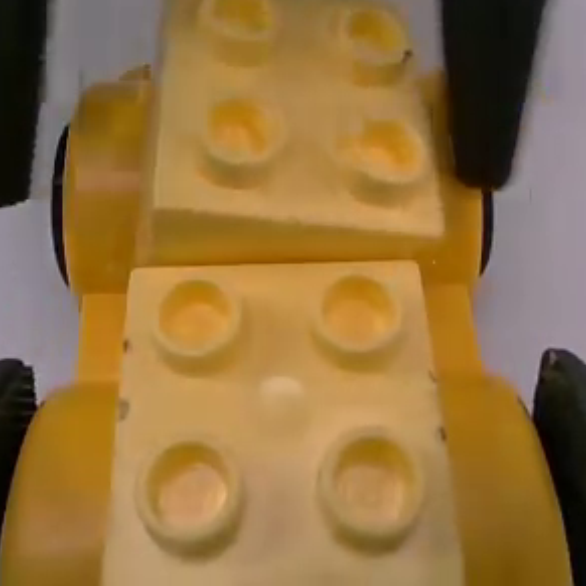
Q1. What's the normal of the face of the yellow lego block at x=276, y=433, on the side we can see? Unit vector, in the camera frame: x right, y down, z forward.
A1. (0.04, -0.38, -0.92)

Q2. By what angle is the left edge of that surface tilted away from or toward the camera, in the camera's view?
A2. 1° toward.

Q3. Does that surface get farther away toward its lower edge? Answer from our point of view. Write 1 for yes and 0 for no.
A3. 0

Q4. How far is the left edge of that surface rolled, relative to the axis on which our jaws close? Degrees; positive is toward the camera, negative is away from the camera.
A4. 2

